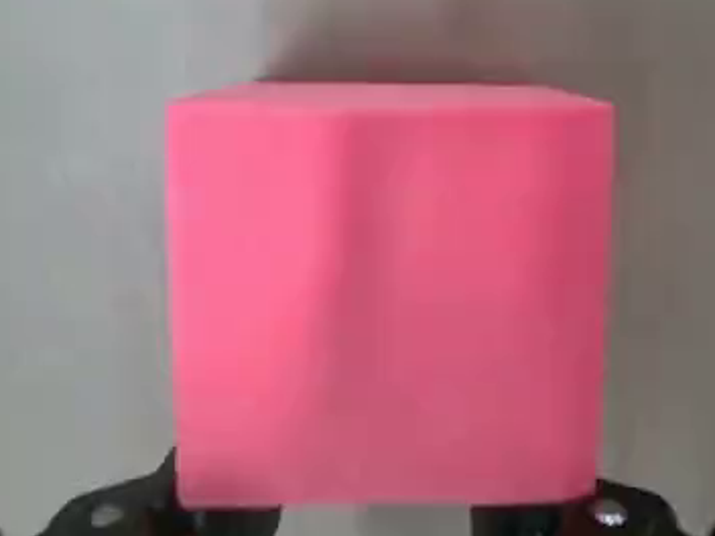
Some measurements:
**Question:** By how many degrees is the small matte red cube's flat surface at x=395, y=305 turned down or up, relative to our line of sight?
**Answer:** Down by 17 degrees

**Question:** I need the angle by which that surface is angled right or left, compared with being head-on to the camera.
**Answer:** Left by 1 degree

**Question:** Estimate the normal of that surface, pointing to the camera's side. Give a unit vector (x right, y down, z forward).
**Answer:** (-0.07, 0.24, -0.97)

